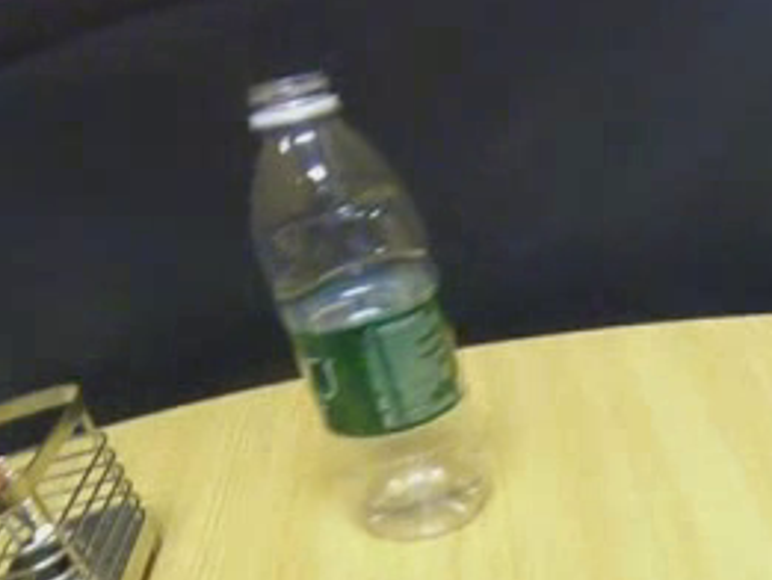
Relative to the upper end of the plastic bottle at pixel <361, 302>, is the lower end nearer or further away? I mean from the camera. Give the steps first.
Ends: lower <437, 534>; upper <278, 79>
Axis, upper to lower (right, down, forward): (0.26, 0.95, 0.17)
Result: Further away

